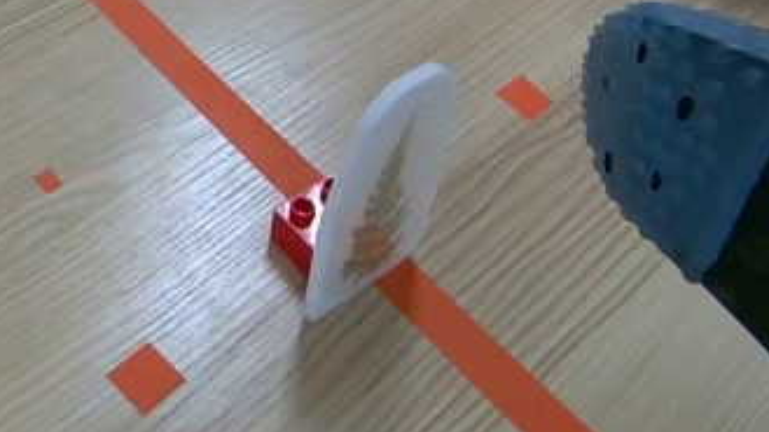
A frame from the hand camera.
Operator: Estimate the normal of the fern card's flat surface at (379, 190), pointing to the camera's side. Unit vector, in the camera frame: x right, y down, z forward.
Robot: [0.70, 0.63, -0.34]
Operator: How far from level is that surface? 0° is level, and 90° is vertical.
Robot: 84°
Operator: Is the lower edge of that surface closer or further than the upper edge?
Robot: further
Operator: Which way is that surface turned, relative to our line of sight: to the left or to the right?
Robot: to the right
